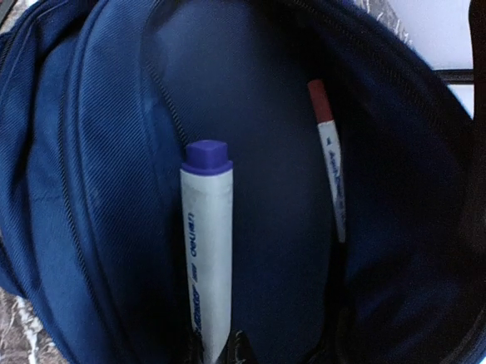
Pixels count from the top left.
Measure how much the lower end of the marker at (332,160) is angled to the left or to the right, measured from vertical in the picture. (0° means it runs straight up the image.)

To the right by 10°.

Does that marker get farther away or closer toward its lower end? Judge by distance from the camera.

Farther away.

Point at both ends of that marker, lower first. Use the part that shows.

(343,242) and (316,79)

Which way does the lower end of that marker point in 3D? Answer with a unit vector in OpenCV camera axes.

[0.21, 0.96, 0.16]

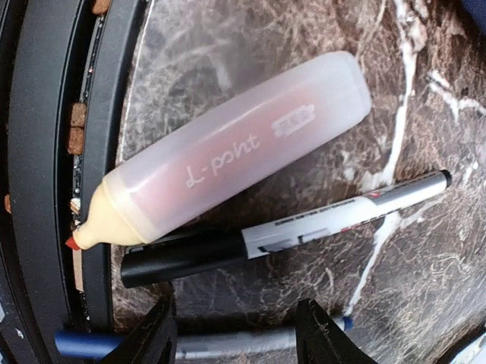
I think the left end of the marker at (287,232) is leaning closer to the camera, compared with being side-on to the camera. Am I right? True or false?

True.

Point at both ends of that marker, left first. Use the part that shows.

(119,270) and (451,176)

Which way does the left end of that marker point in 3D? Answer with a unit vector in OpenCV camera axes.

[-0.96, 0.22, -0.16]

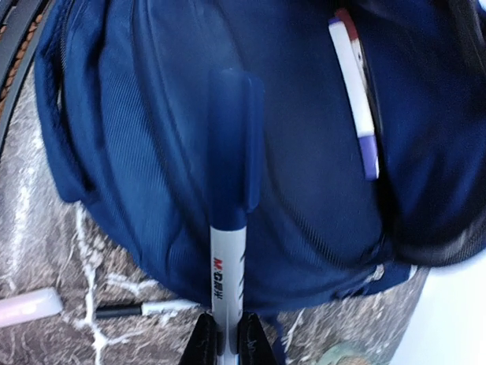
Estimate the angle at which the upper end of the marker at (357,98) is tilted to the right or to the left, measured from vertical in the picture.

To the left by 15°.

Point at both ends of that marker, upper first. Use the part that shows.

(332,18) and (374,179)

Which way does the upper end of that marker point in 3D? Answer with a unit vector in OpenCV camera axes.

[-0.19, -0.98, -0.02]

